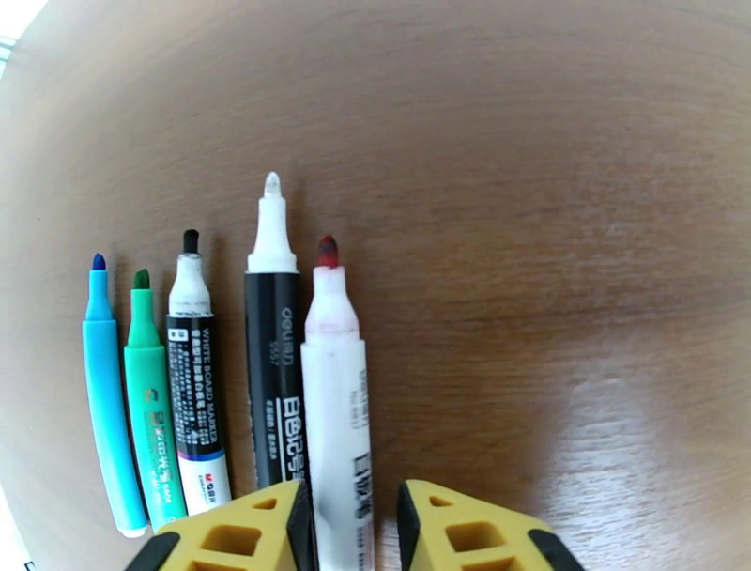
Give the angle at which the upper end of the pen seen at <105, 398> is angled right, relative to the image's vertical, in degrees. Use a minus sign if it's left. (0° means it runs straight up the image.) -7
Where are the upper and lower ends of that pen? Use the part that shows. <101, 254> and <133, 537>
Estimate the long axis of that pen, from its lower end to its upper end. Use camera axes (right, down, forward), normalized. (0.00, -1.00, 0.04)
